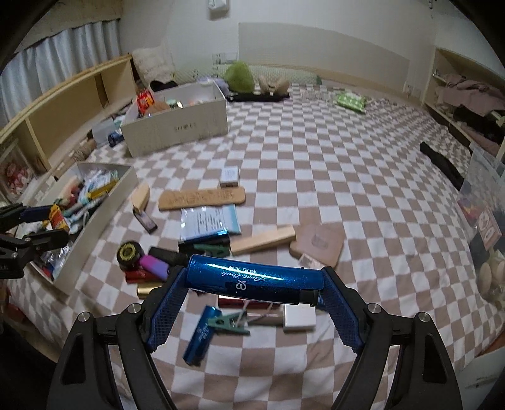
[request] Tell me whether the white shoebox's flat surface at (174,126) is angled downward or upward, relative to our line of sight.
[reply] Down.
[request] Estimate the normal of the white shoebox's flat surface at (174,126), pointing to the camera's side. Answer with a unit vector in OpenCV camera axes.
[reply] x=0.30, y=0.72, z=-0.63
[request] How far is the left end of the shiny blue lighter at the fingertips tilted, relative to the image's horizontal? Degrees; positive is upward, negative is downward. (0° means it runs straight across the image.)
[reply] 9
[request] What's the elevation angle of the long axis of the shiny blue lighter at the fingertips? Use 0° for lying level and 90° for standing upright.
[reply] 5°.
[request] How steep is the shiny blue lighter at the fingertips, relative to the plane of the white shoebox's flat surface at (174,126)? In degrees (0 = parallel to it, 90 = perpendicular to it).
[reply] 26°.
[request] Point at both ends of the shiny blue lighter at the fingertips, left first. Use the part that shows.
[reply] (187,268) and (323,289)
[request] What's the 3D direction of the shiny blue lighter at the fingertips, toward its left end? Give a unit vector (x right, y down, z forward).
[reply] x=-0.99, y=-0.15, z=0.06
